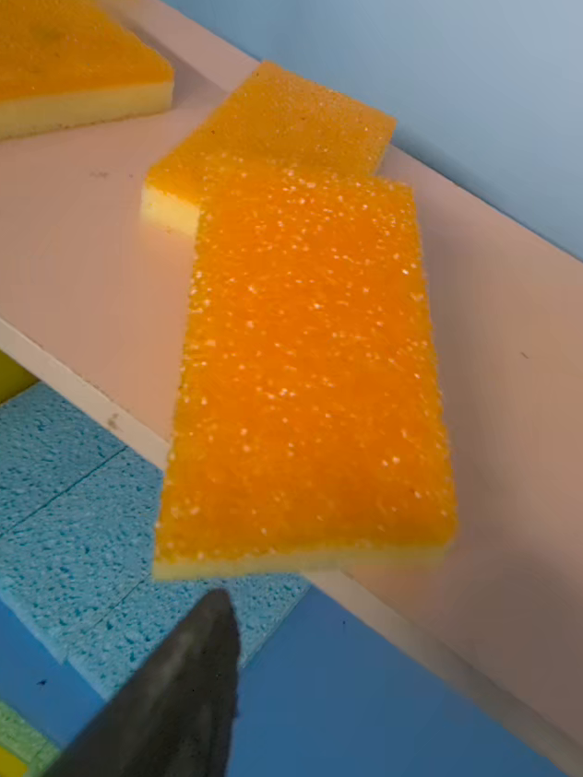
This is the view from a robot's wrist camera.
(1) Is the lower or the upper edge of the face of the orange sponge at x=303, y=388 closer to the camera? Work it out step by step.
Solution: Normal (right, down, forward): x=0.10, y=-0.48, z=-0.87
Result: Lower
